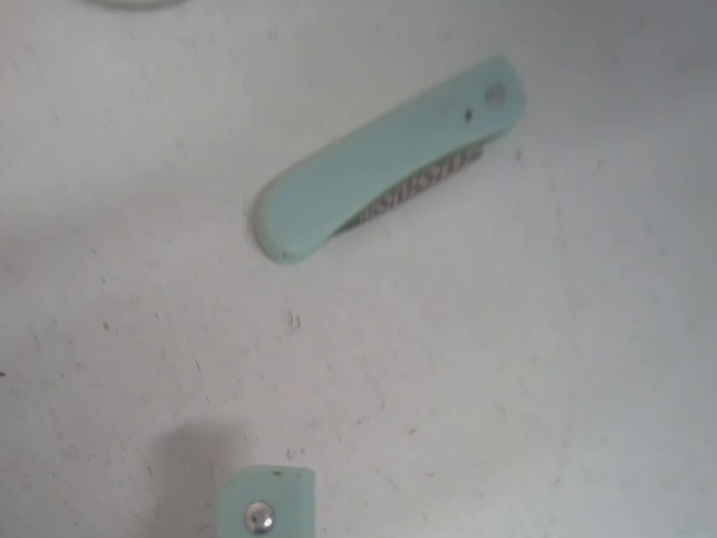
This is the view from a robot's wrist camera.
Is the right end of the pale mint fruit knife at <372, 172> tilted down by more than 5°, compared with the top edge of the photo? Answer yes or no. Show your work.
Ends: right <523, 88>; left <256, 237>
Result: no

